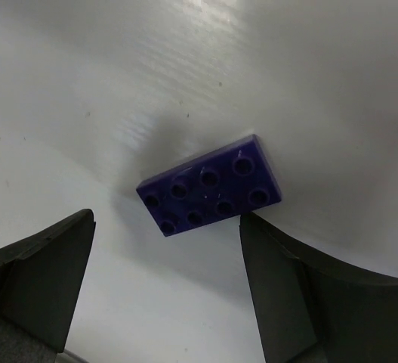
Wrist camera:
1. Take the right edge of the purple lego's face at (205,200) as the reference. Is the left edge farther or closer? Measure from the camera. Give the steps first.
Normal (right, down, forward): [-0.22, 0.41, -0.88]
Result: Farther
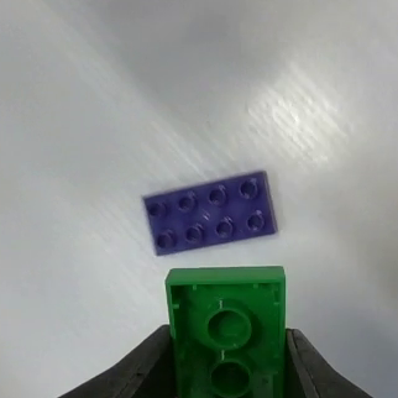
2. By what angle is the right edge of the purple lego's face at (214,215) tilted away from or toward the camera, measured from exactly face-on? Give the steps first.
Normal (right, down, forward): [-0.26, 0.12, -0.96]
Result: 14° toward
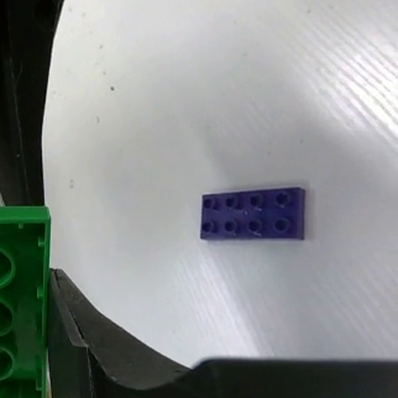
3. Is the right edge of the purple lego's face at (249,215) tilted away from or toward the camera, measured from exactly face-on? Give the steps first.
Normal (right, down, forward): [-0.54, -0.13, -0.83]
Result: Toward
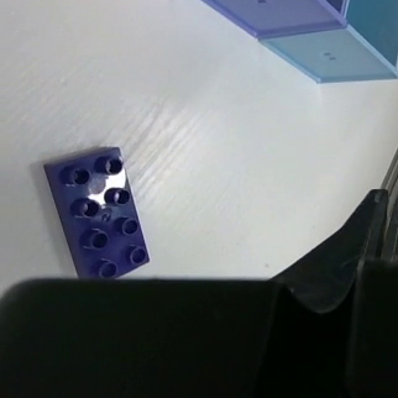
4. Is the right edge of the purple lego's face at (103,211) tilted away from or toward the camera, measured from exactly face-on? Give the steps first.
Normal (right, down, forward): [0.62, 0.09, -0.78]
Result: Away
